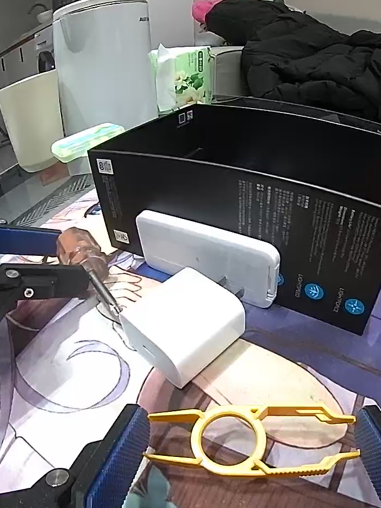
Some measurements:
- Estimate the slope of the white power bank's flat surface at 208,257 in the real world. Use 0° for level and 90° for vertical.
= 89 degrees
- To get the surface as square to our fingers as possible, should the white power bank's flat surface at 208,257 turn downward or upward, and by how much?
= Turn it up by 33 degrees
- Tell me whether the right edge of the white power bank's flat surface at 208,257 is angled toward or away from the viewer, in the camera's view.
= Toward
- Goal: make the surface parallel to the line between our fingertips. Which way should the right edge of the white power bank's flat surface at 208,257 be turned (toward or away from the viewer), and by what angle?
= Turn it away from the viewer by 26 degrees
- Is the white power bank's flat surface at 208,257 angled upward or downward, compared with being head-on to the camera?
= Down
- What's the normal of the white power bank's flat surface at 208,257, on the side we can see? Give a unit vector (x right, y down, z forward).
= x=-0.55, y=0.53, z=-0.64
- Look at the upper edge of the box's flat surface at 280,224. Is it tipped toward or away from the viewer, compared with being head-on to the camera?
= Toward
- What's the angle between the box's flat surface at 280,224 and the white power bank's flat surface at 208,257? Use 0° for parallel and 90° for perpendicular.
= 1 degree
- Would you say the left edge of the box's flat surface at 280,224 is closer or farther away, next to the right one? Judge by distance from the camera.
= Farther away
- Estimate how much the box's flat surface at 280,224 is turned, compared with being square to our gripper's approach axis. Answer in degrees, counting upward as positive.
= -34
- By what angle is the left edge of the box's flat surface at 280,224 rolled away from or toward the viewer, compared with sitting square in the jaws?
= Away by 26 degrees
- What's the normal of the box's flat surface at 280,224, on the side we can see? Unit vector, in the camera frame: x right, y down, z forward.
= x=-0.55, y=0.55, z=-0.63
